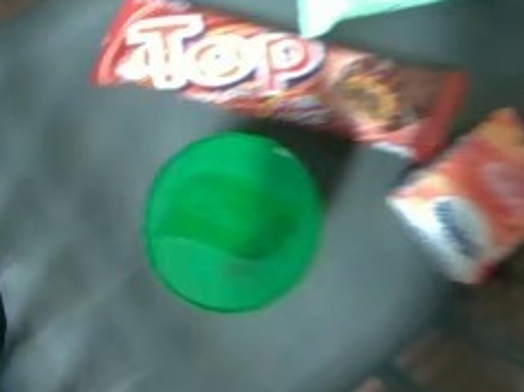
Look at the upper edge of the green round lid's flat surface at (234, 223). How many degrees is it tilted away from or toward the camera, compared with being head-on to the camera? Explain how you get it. Normal (right, down, forward): x=0.11, y=-0.06, z=-0.99
Result: 1 degree away
